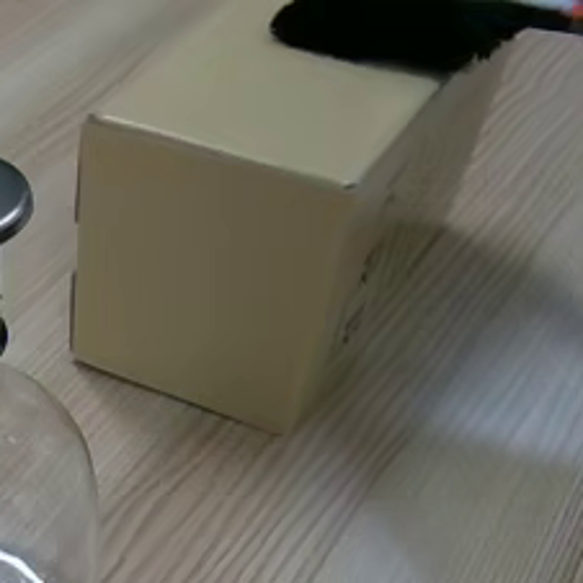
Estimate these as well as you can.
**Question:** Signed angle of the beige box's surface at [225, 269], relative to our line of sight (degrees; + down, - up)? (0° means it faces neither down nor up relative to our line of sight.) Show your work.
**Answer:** Normal (right, down, forward): x=-0.36, y=0.47, z=-0.81
Result: 30

